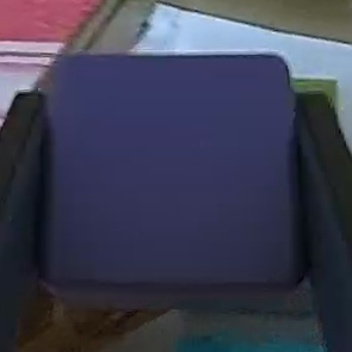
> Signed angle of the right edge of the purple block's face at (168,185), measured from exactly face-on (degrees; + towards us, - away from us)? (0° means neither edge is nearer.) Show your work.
Normal (right, down, forward): [-0.04, -0.27, -0.96]
Result: 3
